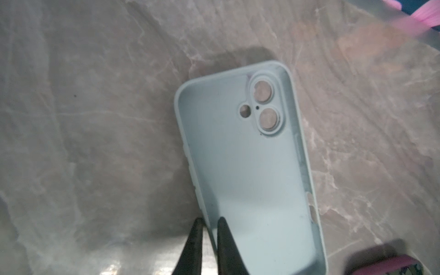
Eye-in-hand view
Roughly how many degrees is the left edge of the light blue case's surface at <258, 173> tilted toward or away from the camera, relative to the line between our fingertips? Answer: 11° toward
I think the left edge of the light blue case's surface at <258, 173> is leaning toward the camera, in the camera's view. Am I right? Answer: yes
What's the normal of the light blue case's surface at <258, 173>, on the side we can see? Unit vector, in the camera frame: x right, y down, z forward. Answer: x=0.25, y=0.03, z=-0.97
